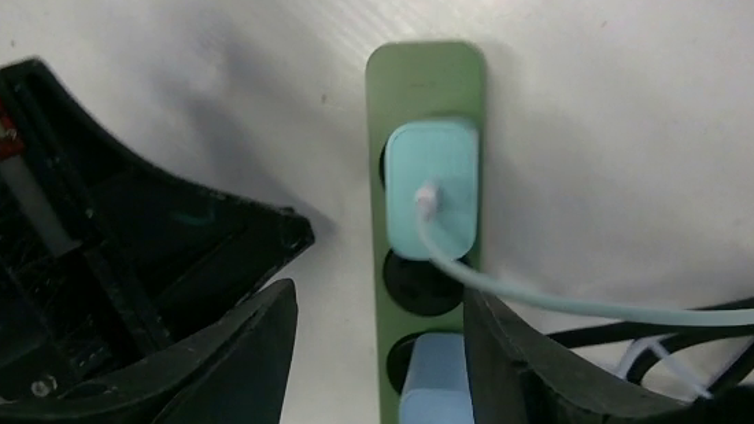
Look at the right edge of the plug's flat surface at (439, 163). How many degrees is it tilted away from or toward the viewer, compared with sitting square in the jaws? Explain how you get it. Normal (right, down, forward): [-0.23, 0.23, -0.95]
Line between the fingertips: [1.00, 0.00, -0.05]
Result: Toward by 11°.
